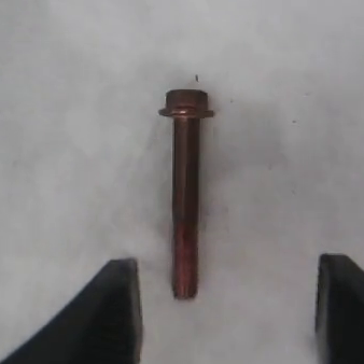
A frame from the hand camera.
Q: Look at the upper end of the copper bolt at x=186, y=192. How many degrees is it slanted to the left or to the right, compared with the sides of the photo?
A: 1° to the right
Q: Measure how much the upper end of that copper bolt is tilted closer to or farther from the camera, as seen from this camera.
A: 7° closer to the camera
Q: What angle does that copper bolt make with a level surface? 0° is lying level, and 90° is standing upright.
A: 5°
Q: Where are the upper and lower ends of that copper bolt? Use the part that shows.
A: x=188, y=89 and x=183, y=298
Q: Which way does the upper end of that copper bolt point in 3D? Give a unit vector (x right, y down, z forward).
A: x=0.02, y=-0.99, z=-0.10
